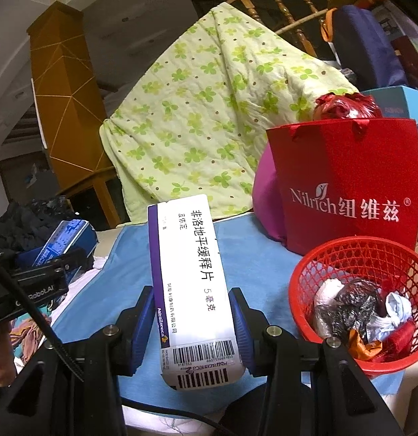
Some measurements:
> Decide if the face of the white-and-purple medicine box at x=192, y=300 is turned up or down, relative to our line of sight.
up
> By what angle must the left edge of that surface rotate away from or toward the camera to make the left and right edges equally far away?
turn it toward the camera by 4 deg
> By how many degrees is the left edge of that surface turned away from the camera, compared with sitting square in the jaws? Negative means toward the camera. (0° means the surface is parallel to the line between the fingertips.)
4
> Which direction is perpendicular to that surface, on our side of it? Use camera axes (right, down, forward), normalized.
x=0.00, y=-0.64, z=-0.77
